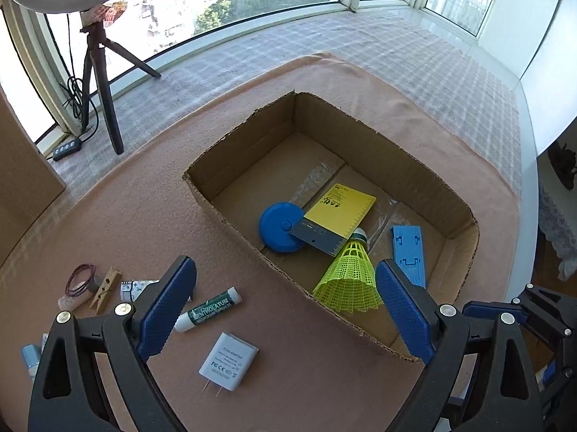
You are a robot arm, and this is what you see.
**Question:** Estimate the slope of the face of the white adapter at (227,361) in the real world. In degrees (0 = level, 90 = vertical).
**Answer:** 1°.

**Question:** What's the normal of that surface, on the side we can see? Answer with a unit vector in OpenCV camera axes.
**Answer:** [0.08, -0.43, -0.90]

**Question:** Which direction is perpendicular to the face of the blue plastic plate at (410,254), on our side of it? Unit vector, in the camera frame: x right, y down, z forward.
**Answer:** [0.08, -0.32, -0.94]

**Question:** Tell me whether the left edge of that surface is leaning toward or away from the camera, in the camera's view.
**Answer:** Toward the camera.

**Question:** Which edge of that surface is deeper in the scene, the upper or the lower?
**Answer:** The upper edge.

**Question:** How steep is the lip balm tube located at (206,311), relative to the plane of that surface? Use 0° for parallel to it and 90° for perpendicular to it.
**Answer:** 1°.

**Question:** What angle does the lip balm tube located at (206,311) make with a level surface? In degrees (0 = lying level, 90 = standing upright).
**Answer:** 1°.

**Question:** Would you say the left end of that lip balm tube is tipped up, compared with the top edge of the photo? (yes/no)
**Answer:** No.

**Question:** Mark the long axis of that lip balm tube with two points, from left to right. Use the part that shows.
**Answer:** (173,328) and (238,292)

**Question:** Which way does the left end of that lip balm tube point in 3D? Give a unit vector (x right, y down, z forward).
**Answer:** [-0.83, 0.50, -0.27]

